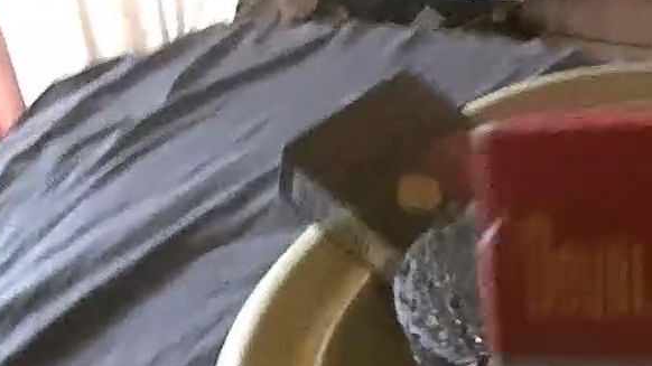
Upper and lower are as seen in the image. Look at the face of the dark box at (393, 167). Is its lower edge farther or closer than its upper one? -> Closer.
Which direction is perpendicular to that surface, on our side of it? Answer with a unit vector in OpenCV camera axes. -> (-0.15, -0.66, -0.74)
